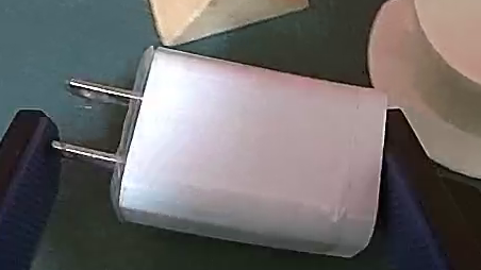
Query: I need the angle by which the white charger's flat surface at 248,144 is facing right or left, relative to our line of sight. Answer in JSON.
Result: {"direction": "right", "degrees": 6}
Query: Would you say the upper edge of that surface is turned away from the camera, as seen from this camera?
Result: yes
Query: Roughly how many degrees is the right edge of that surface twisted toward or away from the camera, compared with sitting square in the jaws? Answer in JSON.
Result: {"direction": "away", "degrees": 2}
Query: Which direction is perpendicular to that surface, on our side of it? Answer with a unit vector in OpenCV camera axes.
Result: x=0.08, y=-0.31, z=-0.95
